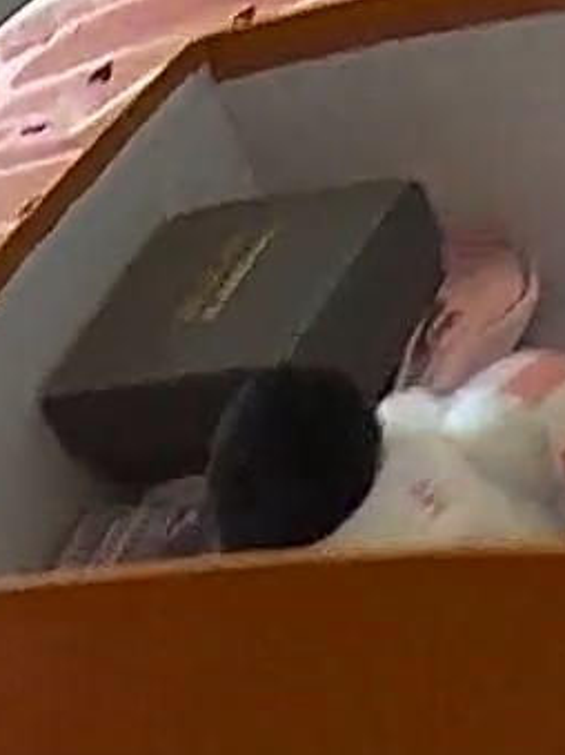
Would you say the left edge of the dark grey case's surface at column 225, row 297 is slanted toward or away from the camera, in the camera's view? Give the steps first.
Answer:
Normal (right, down, forward): x=-0.40, y=-0.74, z=-0.53
Result: Away
